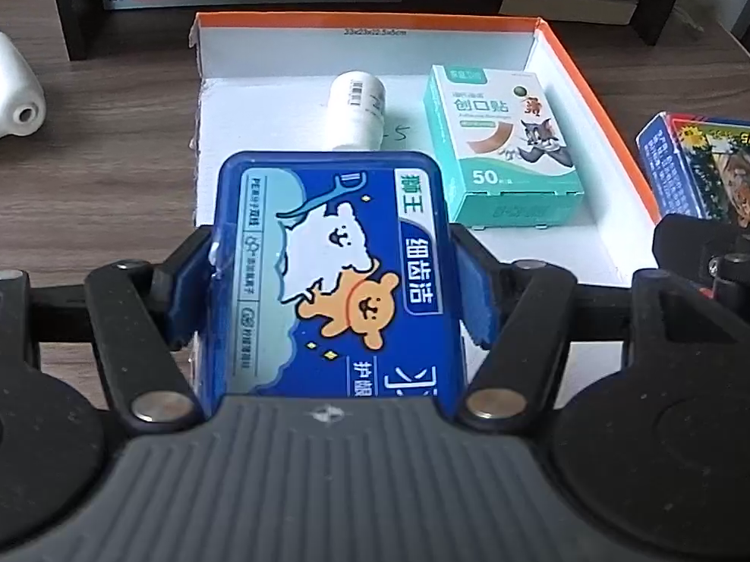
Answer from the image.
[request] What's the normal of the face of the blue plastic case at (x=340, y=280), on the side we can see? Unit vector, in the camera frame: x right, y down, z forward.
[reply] (0.09, -0.35, -0.93)
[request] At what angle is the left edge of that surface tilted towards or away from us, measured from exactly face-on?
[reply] 2° towards.
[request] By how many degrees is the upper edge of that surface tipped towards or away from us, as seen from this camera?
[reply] 21° away.
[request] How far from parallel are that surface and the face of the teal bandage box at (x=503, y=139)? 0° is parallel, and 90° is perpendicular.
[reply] 9°.
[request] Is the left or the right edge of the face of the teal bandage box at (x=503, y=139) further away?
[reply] Right.
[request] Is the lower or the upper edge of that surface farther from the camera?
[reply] Upper.
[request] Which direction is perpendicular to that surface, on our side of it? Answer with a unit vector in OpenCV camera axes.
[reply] (0.16, -0.48, -0.86)
